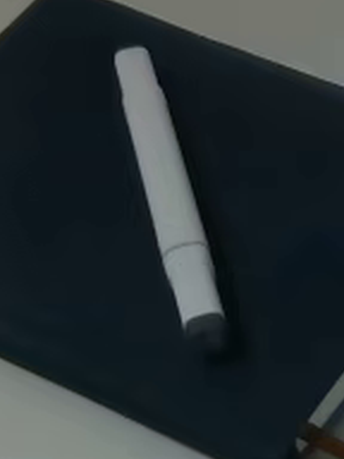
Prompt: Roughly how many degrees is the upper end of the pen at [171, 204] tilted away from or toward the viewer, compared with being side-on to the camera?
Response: away from the viewer by 49 deg

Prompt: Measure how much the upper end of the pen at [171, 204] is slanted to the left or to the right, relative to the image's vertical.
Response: to the left by 15 deg

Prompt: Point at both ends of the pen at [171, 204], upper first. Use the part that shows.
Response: [129, 47] and [211, 354]

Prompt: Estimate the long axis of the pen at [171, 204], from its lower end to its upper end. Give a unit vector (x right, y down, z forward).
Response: x=-0.17, y=-0.66, z=0.73

